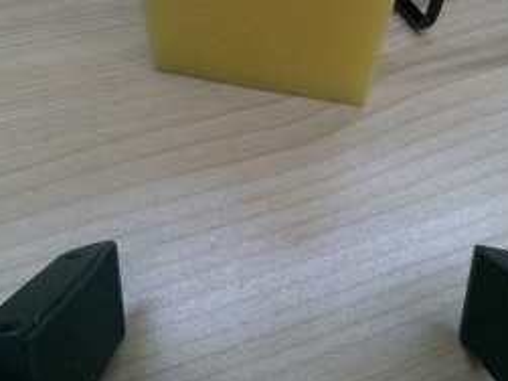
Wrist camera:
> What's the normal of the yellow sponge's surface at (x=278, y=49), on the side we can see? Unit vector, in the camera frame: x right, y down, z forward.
x=-0.23, y=0.79, z=-0.57
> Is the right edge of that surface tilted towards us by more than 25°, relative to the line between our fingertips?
No
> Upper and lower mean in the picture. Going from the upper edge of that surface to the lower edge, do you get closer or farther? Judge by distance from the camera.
Farther
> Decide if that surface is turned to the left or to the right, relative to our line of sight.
Left
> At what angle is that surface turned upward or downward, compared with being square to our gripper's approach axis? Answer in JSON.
{"direction": "down", "degrees": 43}
